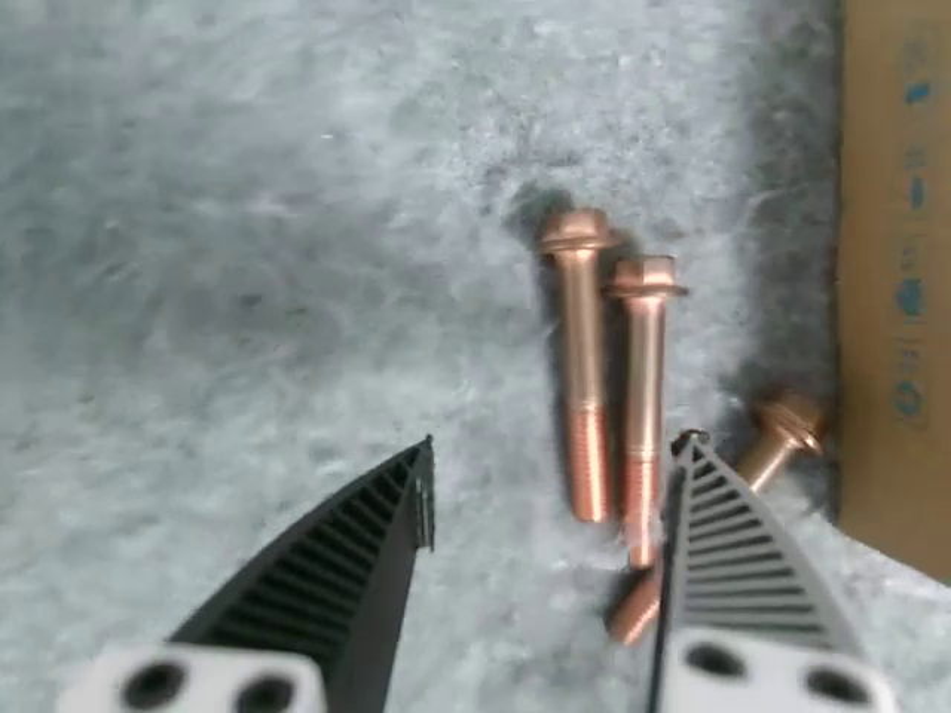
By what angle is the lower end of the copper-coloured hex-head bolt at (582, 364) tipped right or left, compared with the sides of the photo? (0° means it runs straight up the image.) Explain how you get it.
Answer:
Ends: lower (592, 520); upper (573, 210)
Result: 4° right
